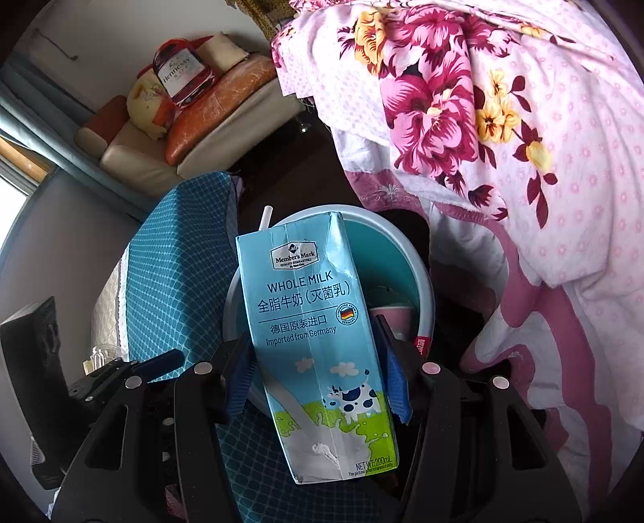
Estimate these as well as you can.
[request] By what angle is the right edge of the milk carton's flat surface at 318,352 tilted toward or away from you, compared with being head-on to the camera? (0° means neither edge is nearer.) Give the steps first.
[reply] Normal (right, down, forward): [-0.08, -0.23, -0.97]
Result: Toward me by 5°
